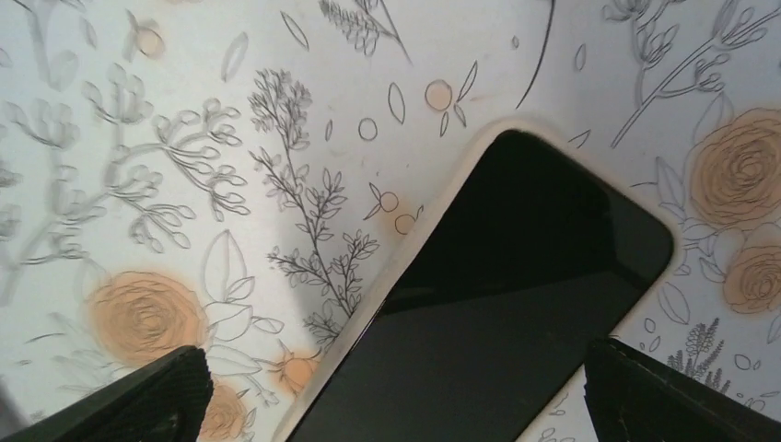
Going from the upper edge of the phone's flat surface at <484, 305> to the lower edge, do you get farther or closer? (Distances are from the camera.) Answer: farther
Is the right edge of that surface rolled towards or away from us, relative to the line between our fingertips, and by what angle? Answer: away by 3 degrees
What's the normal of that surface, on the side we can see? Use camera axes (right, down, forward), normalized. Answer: [0.02, 0.30, -0.95]
